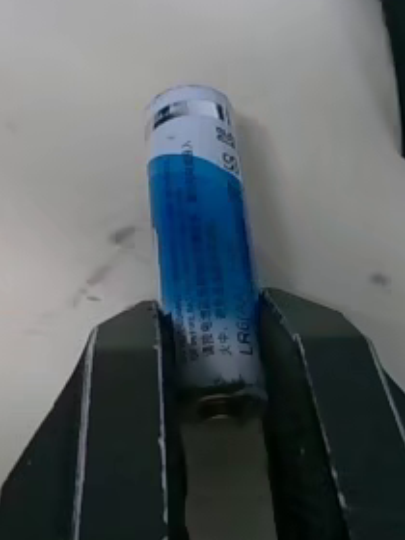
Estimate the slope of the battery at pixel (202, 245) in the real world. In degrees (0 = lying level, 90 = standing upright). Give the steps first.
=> Ends: upper (184, 86); lower (220, 403)
Axis, lower to upper (right, down, forward): (-0.09, -0.80, 0.60)
Up: (0.02, -0.52, -0.86)
Result: 6 deg
